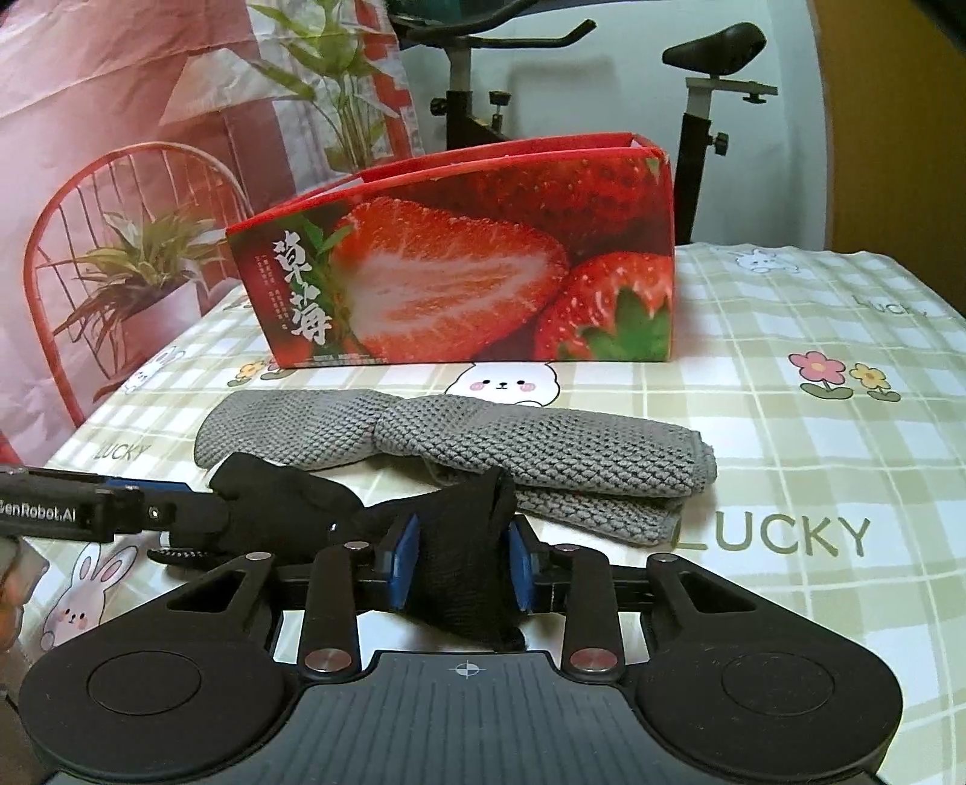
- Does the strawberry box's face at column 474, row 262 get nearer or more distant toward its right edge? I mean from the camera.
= Nearer.
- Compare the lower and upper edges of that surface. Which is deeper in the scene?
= The lower edge.
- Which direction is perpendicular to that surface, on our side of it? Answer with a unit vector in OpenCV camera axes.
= (-0.25, 0.58, -0.78)
